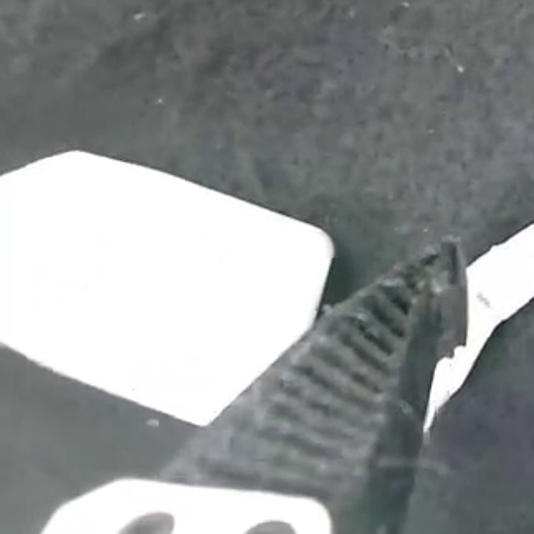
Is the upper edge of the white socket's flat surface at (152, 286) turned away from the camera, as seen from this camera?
no
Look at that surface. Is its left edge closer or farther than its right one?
farther
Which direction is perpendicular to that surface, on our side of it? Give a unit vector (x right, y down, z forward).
(-0.35, 0.38, -0.86)
